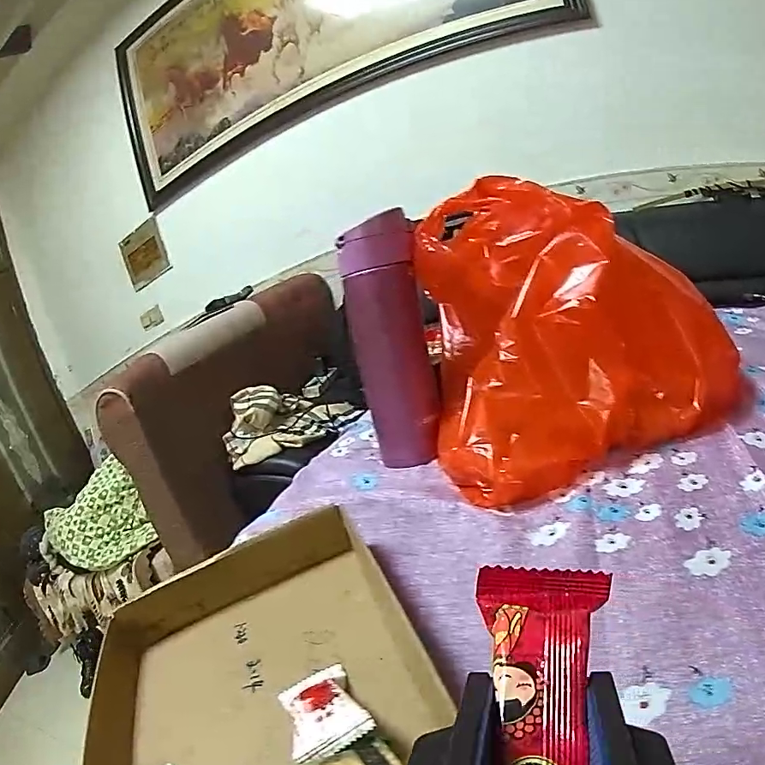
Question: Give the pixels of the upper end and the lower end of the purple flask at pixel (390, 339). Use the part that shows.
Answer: (370, 212) and (415, 466)

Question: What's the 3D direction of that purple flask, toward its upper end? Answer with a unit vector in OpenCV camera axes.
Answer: [-0.21, -0.97, -0.13]

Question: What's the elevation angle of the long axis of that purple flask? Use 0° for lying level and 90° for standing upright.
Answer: 78 degrees.

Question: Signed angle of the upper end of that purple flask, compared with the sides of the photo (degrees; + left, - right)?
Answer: 10

